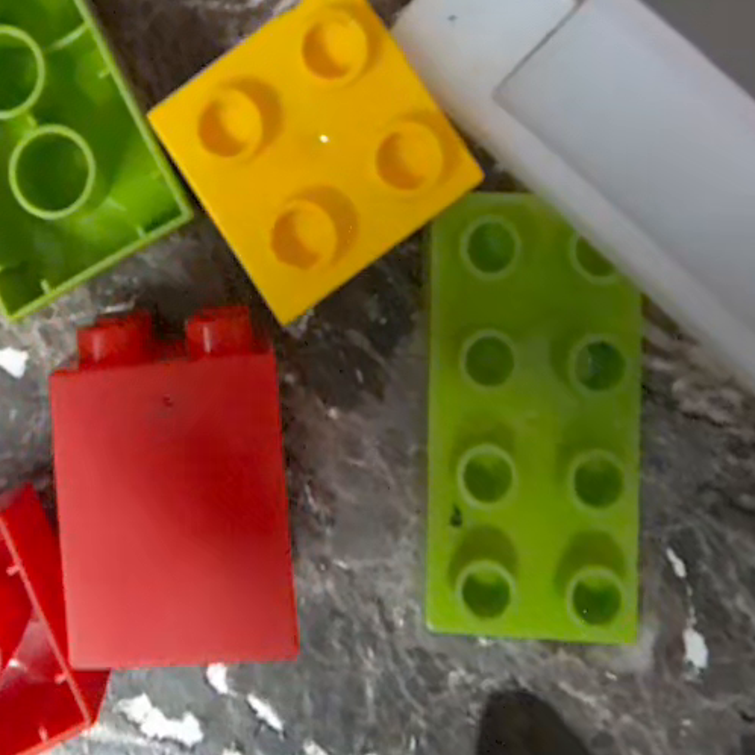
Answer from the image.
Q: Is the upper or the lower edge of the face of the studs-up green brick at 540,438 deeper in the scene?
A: The lower edge
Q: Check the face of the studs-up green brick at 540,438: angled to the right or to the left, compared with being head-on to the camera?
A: To the right
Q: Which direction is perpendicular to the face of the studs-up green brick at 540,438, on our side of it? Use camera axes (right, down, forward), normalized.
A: [0.09, 0.17, -0.98]
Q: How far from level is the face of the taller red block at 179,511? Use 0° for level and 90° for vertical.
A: 1 degree
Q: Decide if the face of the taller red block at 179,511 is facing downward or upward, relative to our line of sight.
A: Downward
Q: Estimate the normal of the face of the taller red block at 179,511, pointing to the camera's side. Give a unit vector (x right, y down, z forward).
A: [0.13, 0.18, -0.98]
